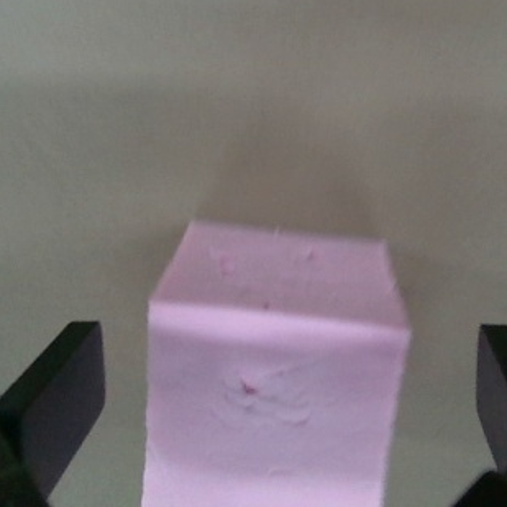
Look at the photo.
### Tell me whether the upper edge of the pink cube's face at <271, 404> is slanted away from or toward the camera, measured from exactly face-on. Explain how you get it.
Normal (right, down, forward): x=-0.08, y=0.35, z=-0.93
Result: Toward.

